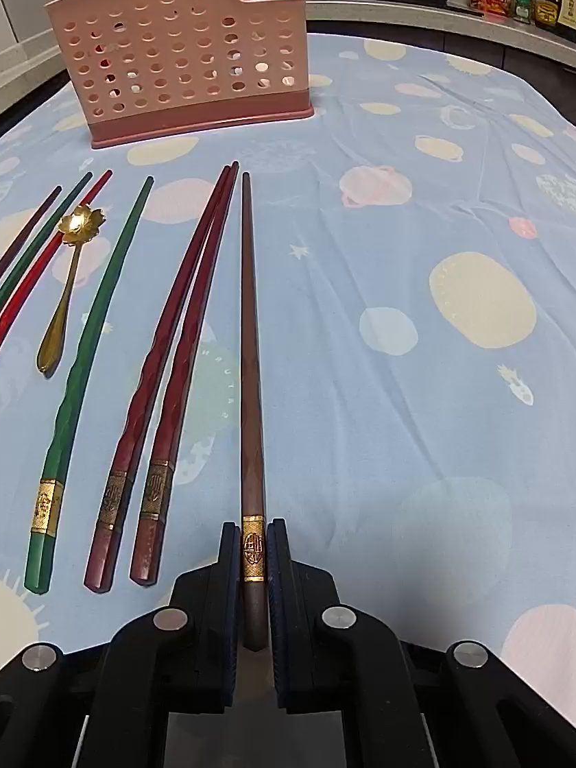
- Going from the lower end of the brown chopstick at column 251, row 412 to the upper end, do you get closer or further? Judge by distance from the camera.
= further
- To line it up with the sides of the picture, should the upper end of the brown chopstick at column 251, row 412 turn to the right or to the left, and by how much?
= turn it to the right by 1°
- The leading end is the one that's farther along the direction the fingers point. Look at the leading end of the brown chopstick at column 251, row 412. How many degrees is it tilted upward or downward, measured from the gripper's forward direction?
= upward by 46°
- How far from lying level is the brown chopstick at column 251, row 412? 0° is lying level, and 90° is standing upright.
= 2°
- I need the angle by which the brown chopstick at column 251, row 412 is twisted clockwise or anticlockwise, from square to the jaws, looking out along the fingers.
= anticlockwise by 2°
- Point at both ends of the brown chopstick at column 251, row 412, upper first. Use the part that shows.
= column 245, row 173 and column 257, row 651
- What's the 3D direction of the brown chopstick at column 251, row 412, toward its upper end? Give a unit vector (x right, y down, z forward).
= x=-0.07, y=-0.82, z=0.57
